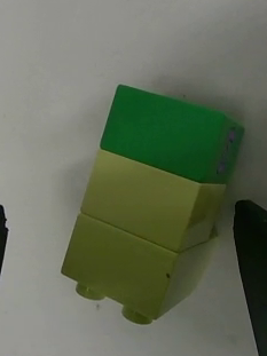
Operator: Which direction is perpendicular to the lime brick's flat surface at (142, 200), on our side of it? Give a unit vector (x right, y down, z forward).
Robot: [-0.37, 0.03, -0.93]
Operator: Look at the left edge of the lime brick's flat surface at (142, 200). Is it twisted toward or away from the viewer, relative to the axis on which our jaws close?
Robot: away
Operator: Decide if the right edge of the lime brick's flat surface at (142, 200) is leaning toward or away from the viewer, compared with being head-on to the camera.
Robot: toward
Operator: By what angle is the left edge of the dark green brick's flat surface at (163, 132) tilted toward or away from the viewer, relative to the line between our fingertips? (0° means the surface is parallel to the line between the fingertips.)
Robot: 20° away
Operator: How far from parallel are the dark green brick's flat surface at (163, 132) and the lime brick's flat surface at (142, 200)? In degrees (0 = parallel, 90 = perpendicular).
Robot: 2°
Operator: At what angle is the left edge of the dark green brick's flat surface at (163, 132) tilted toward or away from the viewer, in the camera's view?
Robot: 17° away
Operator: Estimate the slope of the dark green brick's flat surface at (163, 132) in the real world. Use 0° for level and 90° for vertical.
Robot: 22°
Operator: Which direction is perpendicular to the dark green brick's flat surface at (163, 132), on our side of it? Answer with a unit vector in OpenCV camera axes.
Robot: [-0.35, 0.00, -0.94]
